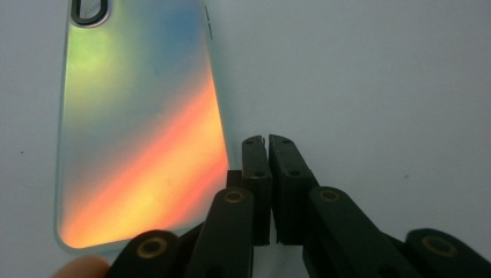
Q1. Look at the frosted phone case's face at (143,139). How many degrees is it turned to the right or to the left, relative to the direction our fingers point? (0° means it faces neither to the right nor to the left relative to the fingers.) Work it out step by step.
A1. Normal (right, down, forward): (-0.03, -0.39, -0.92)
Fingers: (0.00, -0.30, 0.95)
Result: 2 degrees left

